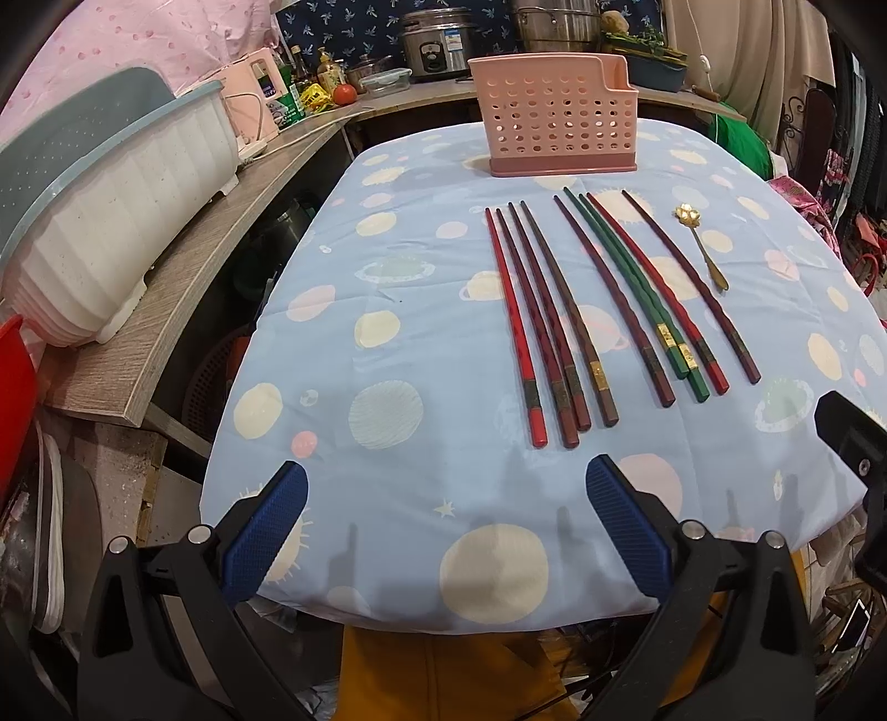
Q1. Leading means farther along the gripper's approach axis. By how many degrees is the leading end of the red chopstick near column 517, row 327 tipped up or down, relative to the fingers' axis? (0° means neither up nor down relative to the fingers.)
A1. Up by 38 degrees.

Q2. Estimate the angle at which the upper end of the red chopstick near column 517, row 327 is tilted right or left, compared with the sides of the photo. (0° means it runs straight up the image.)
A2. Left by 13 degrees.

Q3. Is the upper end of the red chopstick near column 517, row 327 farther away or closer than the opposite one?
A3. Farther away.

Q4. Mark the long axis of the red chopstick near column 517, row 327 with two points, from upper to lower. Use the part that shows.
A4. column 486, row 208 and column 541, row 447

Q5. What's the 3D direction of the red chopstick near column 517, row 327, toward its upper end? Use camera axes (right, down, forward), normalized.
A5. [-0.04, -0.80, 0.59]

